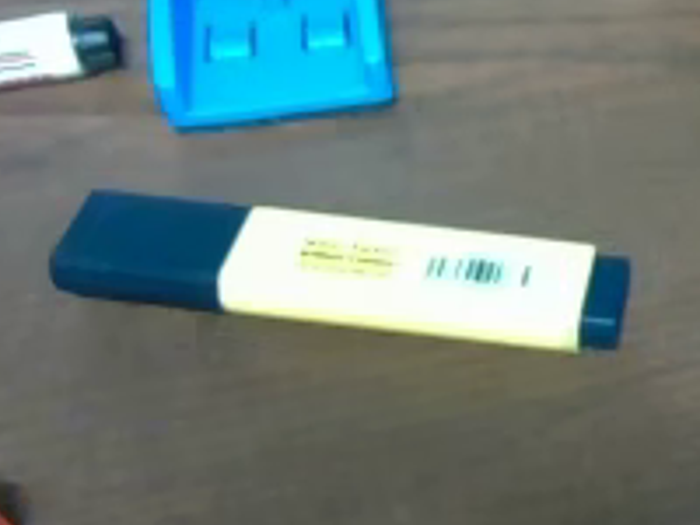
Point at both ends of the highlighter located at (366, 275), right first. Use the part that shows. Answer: (626, 308) and (54, 236)
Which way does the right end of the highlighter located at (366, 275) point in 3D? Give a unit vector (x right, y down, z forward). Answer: [0.94, 0.14, -0.31]
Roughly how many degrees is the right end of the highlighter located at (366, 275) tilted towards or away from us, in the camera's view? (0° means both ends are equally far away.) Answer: 18° towards
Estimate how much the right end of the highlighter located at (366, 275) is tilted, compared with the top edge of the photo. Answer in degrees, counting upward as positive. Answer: -7
